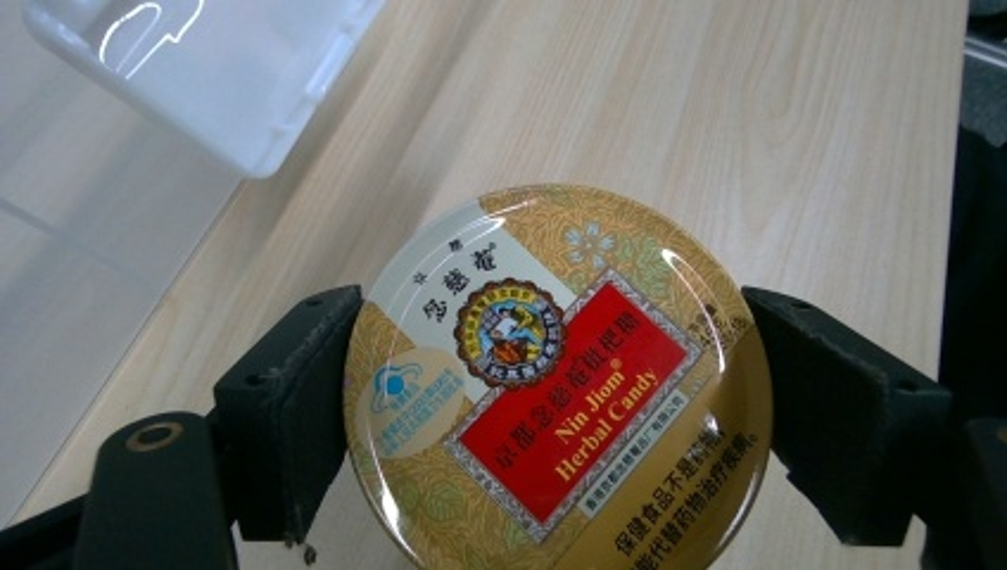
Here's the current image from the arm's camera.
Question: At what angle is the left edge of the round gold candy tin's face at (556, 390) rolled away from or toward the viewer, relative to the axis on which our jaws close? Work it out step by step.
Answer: Normal (right, down, forward): [0.02, -0.22, -0.97]
Line between the fingertips: [1.00, 0.00, 0.00]
Result: 1° toward

